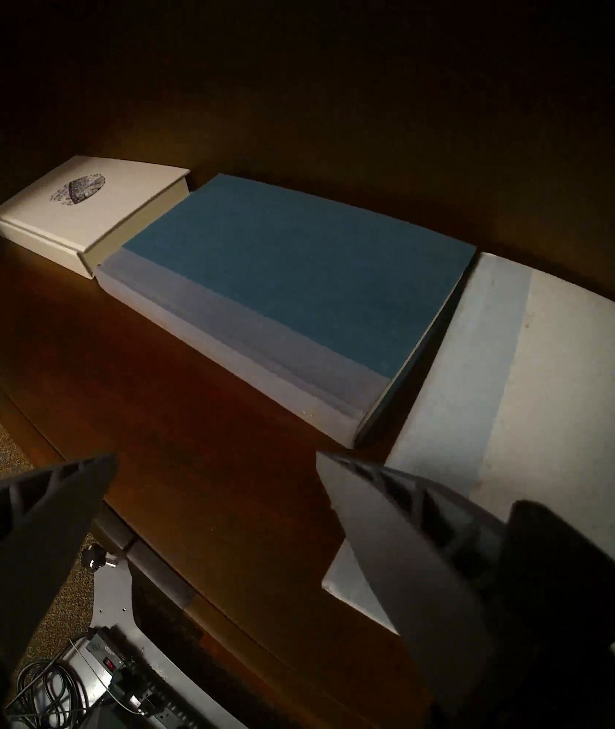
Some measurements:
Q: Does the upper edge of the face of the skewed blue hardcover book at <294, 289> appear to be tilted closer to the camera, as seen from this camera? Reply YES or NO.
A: NO
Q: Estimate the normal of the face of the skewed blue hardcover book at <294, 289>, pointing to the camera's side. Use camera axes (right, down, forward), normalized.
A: (-0.02, -0.57, -0.82)
